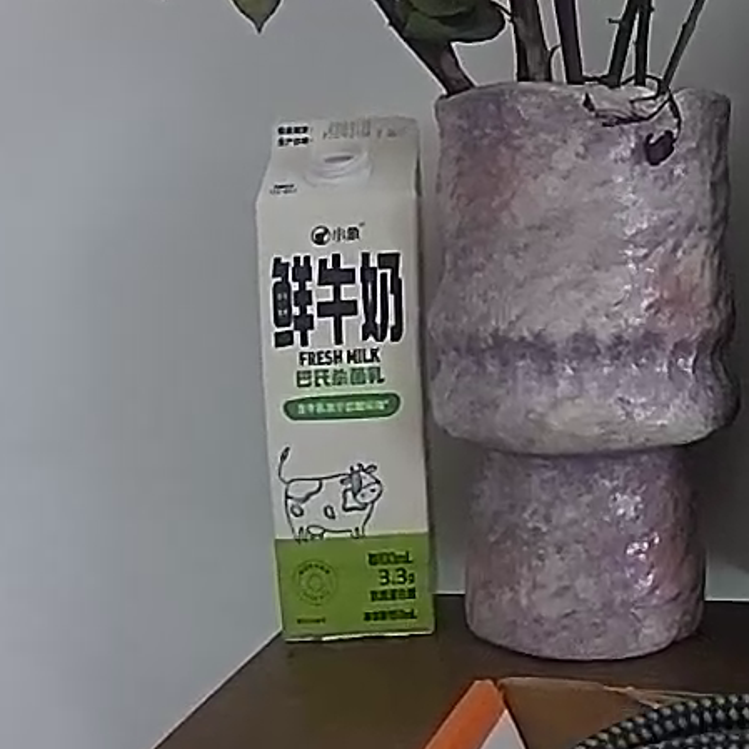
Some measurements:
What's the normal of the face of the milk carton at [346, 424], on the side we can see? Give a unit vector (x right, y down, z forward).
x=-0.09, y=0.12, z=-0.99

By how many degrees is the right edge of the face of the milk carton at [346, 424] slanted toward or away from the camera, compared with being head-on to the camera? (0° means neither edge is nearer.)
7 deg toward the camera

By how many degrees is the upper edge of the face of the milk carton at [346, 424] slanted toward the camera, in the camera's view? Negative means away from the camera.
9

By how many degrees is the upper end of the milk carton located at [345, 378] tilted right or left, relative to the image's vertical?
3 deg left

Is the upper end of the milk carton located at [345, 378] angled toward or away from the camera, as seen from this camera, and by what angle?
7 deg toward the camera

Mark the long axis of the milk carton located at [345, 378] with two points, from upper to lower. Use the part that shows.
[337, 120] and [365, 637]

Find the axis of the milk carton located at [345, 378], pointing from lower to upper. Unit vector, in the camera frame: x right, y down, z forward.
x=-0.06, y=-0.99, z=-0.11

